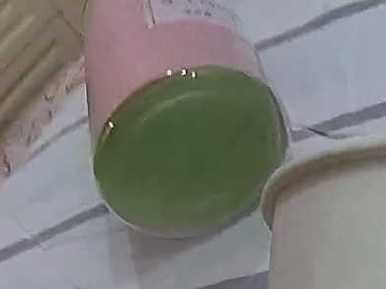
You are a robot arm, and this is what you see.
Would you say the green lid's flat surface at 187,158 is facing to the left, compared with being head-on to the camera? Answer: No
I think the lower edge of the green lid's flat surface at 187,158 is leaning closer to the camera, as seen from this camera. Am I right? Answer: No
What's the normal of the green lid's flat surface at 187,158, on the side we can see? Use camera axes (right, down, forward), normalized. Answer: [0.16, 0.57, -0.81]
